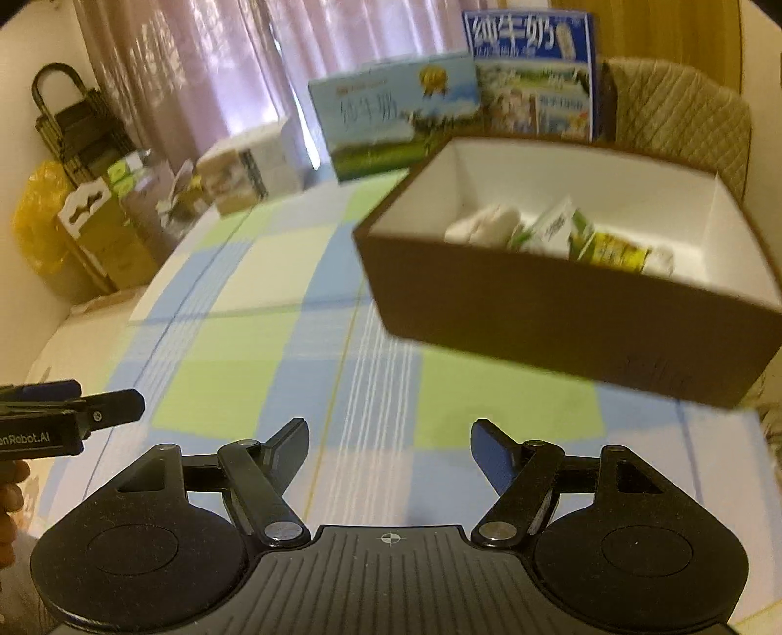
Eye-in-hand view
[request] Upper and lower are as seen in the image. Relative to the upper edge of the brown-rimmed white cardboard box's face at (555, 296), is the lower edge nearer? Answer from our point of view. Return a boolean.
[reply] False
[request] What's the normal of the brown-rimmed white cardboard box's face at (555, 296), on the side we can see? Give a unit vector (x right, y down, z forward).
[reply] x=-0.43, y=0.70, z=-0.57
